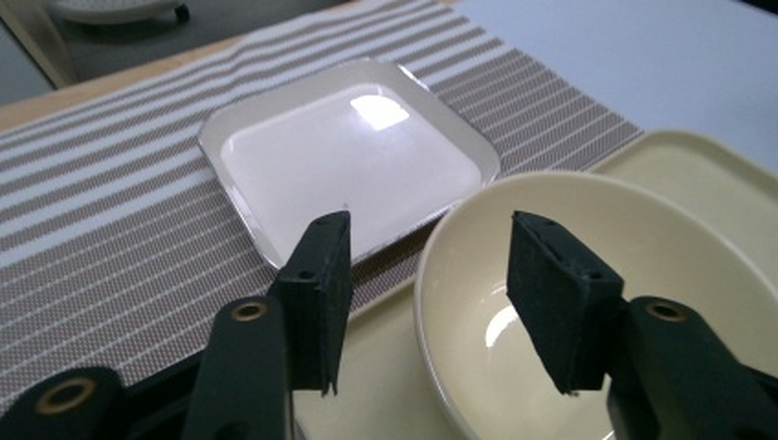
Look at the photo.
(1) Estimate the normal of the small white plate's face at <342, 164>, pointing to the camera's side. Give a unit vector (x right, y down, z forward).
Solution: x=0.00, y=-0.60, z=-0.80
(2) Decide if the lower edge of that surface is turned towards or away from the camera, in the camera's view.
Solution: Towards
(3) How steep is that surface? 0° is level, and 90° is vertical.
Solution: 1 degree
